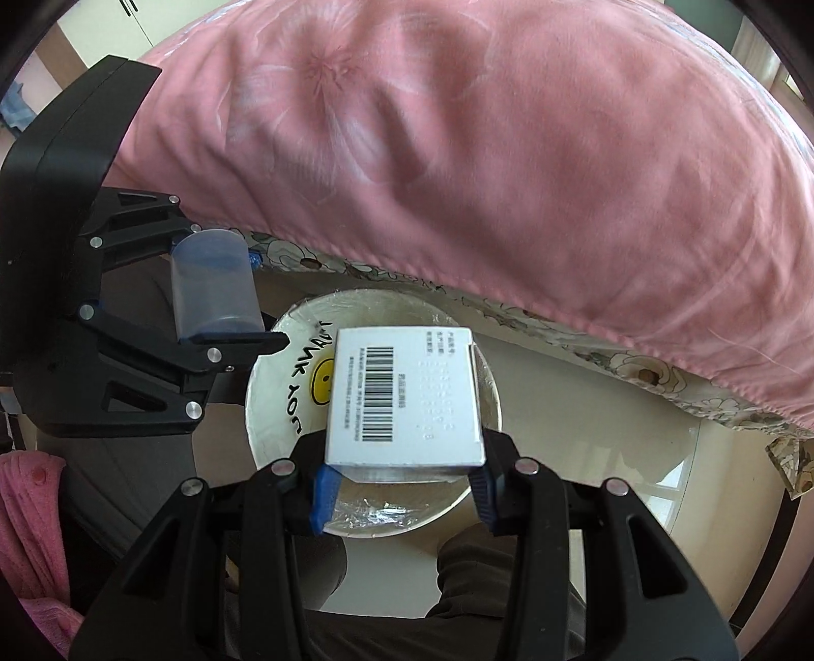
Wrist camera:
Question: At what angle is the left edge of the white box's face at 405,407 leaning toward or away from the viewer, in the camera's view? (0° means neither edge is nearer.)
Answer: toward the viewer by 2°

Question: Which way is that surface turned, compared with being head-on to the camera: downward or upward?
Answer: upward

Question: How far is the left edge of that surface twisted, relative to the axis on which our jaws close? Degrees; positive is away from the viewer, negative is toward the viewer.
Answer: -1

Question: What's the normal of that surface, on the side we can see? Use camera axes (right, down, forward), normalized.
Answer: [0.03, -0.54, -0.84]

